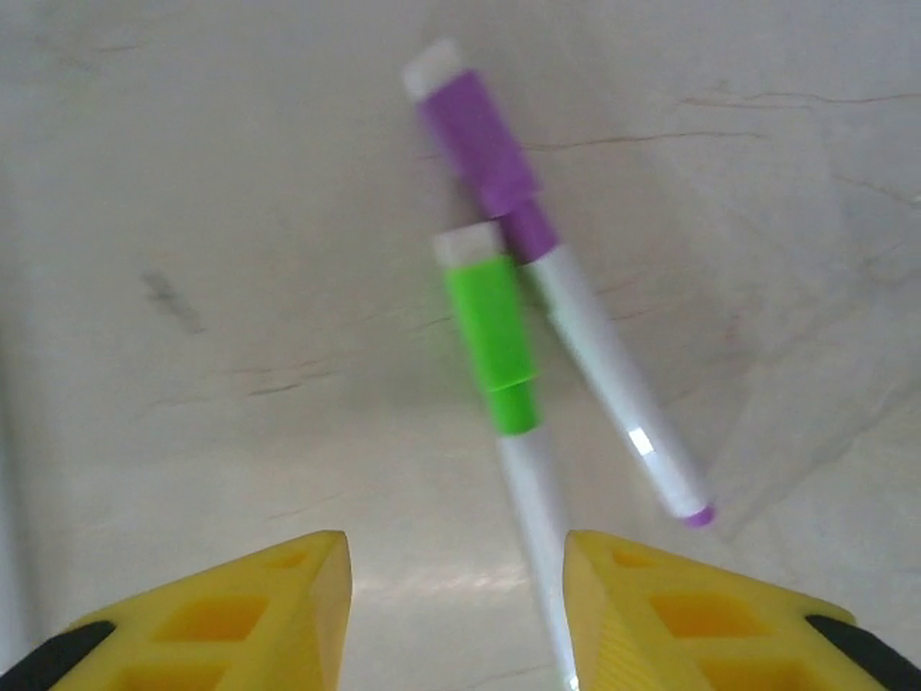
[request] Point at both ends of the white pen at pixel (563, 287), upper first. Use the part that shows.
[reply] (424, 51) and (701, 526)
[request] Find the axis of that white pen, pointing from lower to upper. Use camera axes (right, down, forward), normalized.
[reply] (-0.53, -0.78, -0.32)
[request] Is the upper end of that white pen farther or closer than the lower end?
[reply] Closer
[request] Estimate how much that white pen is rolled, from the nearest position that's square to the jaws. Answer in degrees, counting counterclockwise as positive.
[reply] 32
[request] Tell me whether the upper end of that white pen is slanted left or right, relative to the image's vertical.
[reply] Left
